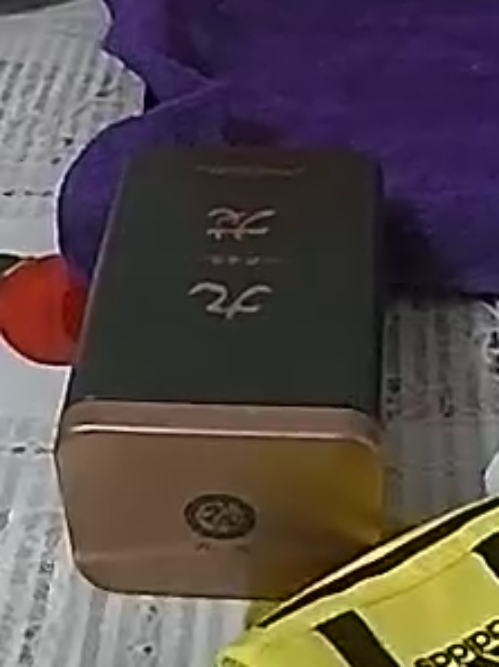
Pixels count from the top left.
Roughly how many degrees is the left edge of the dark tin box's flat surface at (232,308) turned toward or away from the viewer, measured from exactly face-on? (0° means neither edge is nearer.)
Away by 3°.

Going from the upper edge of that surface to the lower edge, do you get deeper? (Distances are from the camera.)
No.

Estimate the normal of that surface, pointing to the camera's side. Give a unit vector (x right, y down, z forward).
x=-0.03, y=-0.74, z=-0.67

